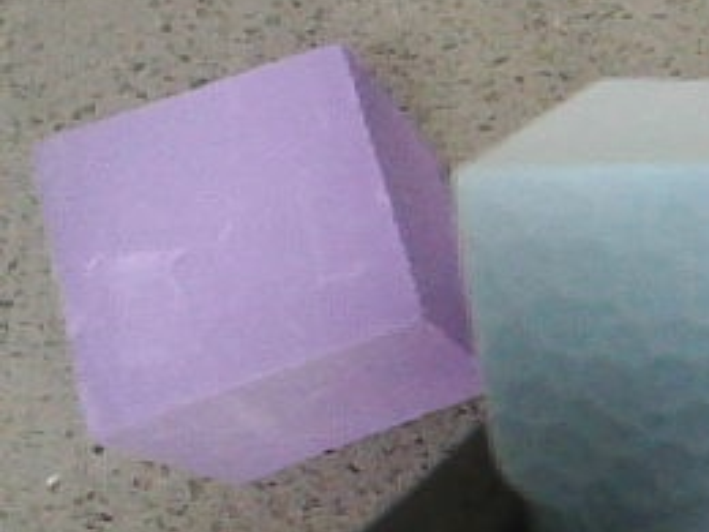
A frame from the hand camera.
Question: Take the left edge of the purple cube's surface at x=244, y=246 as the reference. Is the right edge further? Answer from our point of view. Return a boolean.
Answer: false

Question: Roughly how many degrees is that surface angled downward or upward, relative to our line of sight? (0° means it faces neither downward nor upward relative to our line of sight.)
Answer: 18° upward

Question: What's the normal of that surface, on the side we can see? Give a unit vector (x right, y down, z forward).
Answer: (-0.32, -0.28, -0.91)

